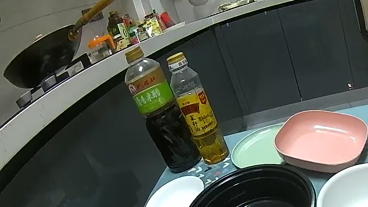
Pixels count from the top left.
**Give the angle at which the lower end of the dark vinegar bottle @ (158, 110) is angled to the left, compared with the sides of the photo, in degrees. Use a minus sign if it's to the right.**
-25

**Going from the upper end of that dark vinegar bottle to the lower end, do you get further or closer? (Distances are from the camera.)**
Further

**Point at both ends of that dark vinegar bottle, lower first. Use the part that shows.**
(188, 169) and (132, 49)

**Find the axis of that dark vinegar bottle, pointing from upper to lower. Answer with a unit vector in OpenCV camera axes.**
x=0.40, y=0.88, z=0.24

